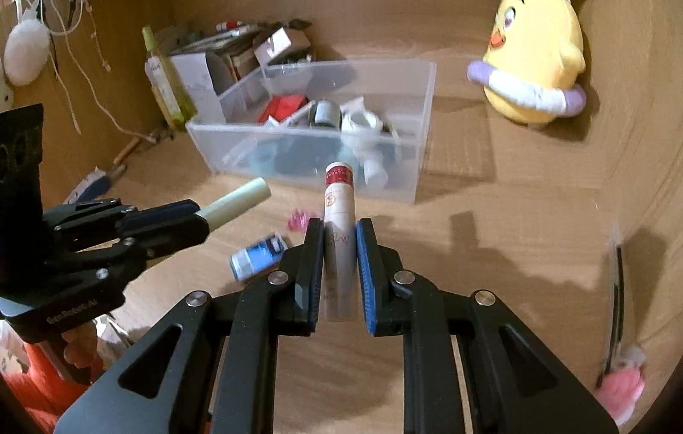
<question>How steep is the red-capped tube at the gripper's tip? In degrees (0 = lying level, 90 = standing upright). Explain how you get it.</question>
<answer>Ends: upper 338,162; lower 340,321
Axis, lower to upper (right, down, forward): x=-0.02, y=-0.86, z=0.50
Up: x=-0.17, y=-0.61, z=-0.77
Result: 8°</answer>
